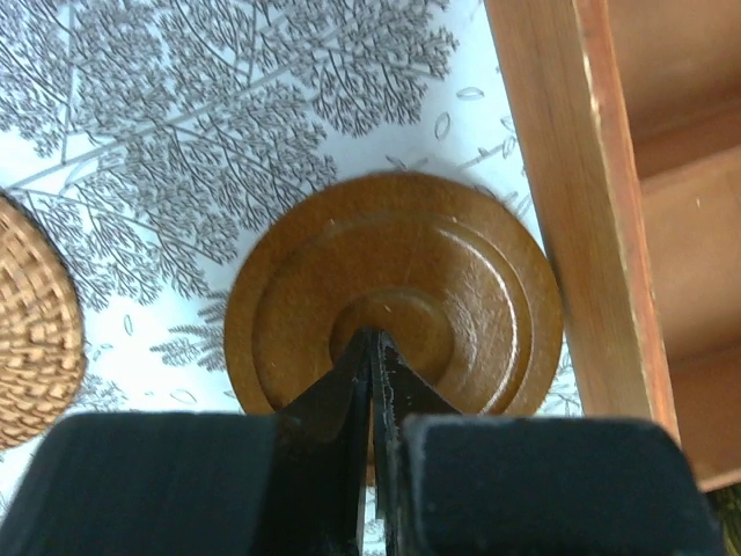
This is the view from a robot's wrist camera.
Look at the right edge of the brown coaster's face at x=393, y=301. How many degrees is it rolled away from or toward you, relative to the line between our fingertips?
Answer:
0 degrees
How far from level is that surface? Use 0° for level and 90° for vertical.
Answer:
1 degree
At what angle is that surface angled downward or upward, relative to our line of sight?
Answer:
downward by 18 degrees
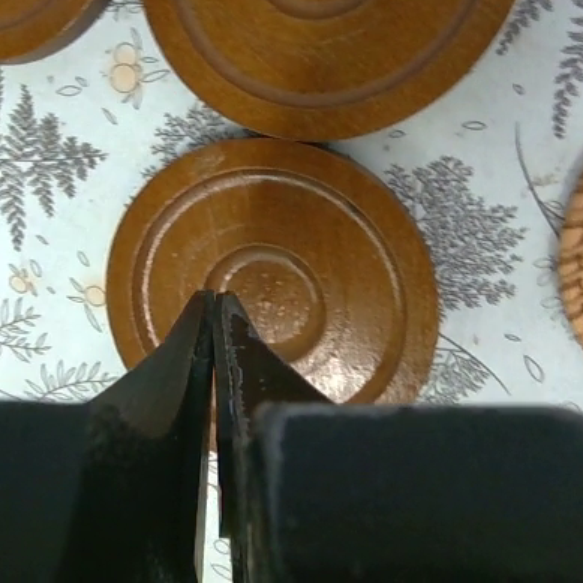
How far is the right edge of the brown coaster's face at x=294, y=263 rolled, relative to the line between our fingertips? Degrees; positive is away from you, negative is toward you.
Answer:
-19
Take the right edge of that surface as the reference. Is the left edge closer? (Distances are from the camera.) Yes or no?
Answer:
no
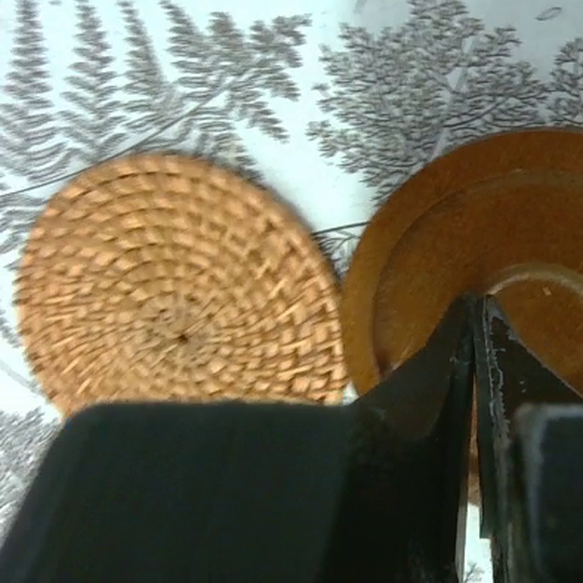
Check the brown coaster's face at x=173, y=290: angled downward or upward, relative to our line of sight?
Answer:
downward
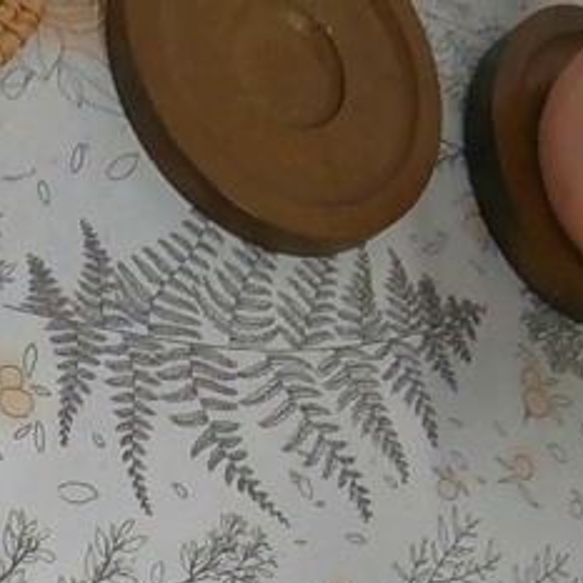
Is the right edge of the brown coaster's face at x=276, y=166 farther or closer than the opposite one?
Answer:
farther
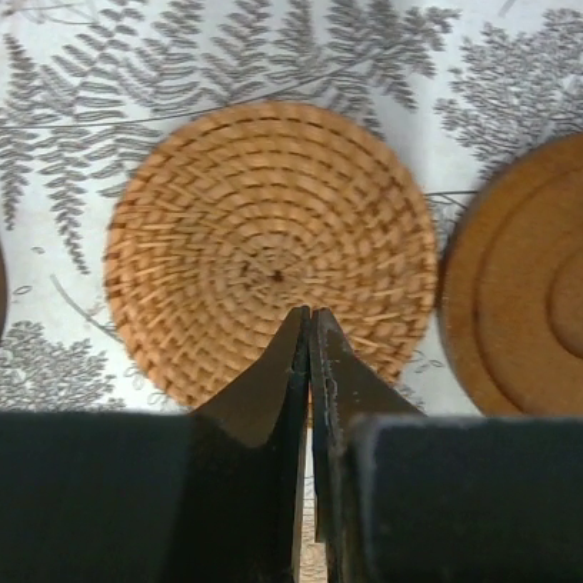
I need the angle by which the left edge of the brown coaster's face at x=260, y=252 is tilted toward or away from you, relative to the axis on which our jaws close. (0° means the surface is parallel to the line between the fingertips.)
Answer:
toward me by 1 degree
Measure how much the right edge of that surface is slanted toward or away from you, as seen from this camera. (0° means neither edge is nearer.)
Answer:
toward me by 5 degrees
